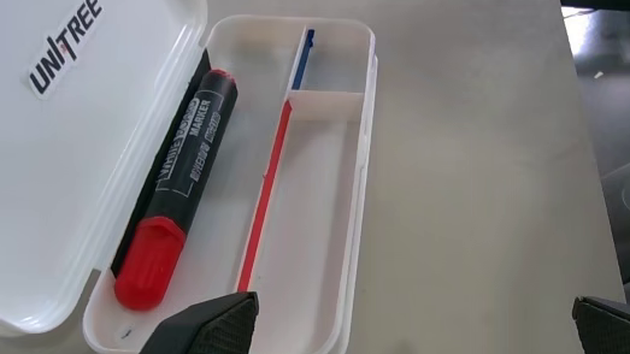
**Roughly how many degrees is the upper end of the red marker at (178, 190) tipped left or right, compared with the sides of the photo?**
Right by 22°

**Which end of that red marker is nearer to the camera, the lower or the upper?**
Lower

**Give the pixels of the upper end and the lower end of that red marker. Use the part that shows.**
(226, 72) and (132, 309)

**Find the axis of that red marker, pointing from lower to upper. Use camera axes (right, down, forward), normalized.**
(0.17, -0.74, 0.65)

